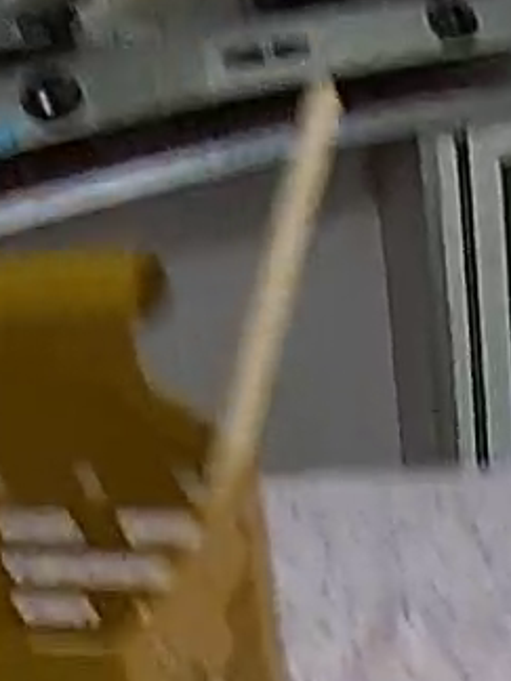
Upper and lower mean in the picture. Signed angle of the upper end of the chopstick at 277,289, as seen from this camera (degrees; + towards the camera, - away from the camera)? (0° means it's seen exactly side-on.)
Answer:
-9
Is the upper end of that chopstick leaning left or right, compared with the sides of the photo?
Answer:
Right.
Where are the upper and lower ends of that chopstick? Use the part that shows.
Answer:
333,79 and 223,501
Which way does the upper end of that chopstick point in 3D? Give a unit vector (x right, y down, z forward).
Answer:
[0.24, -0.96, 0.11]
